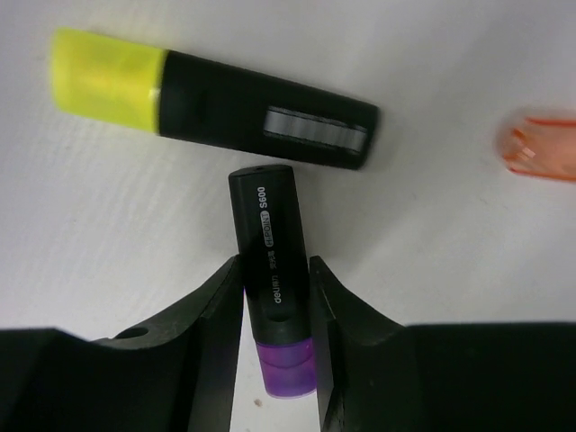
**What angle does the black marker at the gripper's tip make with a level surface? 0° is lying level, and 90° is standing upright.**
17 degrees.

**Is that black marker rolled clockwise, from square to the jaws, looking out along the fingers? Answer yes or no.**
No.

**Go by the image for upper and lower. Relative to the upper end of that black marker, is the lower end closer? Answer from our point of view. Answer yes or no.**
No.

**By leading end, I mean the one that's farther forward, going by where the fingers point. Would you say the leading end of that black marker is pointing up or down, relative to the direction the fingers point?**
Up.

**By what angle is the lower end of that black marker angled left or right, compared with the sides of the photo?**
Right by 8 degrees.

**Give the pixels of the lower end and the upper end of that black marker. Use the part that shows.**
[293, 397] and [258, 167]

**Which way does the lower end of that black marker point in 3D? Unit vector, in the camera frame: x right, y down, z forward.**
[0.14, 0.98, 0.14]

